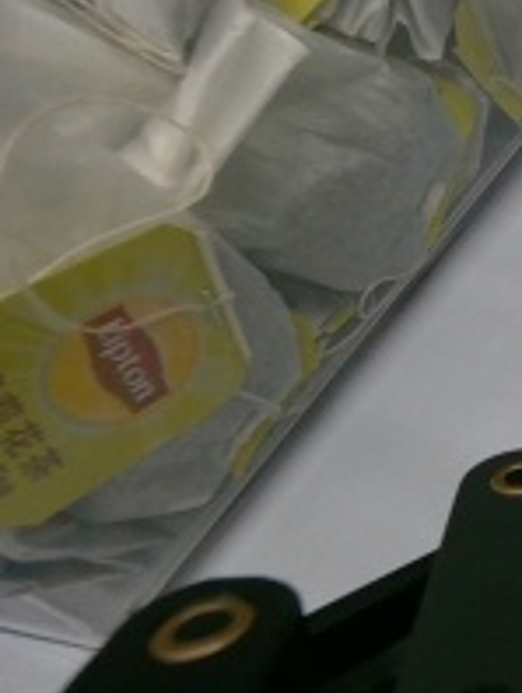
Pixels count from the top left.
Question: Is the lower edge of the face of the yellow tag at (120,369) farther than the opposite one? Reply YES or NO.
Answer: YES

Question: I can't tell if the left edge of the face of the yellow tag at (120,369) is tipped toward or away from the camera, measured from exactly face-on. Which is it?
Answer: toward the camera

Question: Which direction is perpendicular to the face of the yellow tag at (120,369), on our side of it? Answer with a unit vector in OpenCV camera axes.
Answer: (0.63, 0.37, -0.68)

